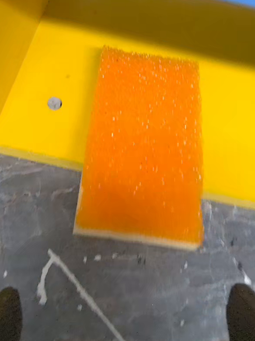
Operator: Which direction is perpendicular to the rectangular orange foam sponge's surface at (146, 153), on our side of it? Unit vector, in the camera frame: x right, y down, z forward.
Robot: (0.11, -0.38, -0.92)
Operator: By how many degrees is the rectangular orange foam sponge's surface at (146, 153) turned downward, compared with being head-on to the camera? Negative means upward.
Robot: -26
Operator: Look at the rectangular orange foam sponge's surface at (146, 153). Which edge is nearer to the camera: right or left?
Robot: Left
